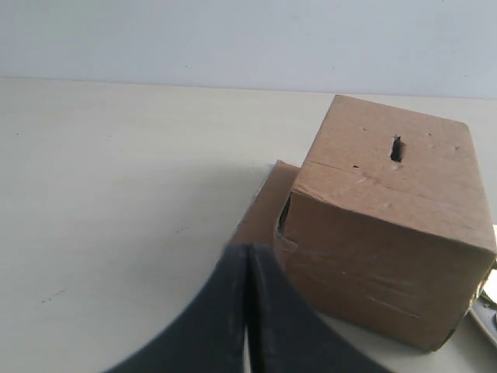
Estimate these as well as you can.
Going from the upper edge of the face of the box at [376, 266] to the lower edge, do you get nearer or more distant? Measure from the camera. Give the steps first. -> Normal (right, down, forward): [-0.32, 0.53, -0.78]
Result: More distant
